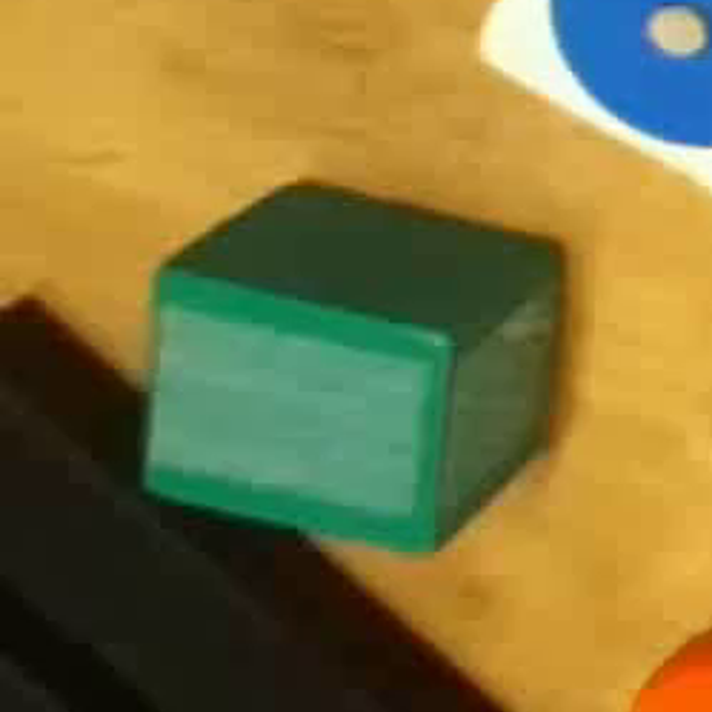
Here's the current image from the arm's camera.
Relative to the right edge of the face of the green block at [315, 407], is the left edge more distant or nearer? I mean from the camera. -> more distant
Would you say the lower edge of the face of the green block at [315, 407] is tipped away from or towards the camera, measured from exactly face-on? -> away
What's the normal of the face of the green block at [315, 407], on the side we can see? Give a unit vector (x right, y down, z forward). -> x=-0.51, y=0.45, z=-0.73
